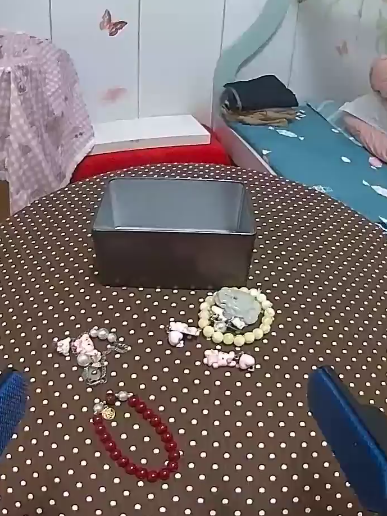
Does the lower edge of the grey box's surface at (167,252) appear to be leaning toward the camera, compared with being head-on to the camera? no
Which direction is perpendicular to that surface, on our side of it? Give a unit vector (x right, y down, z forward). x=0.04, y=0.65, z=-0.76
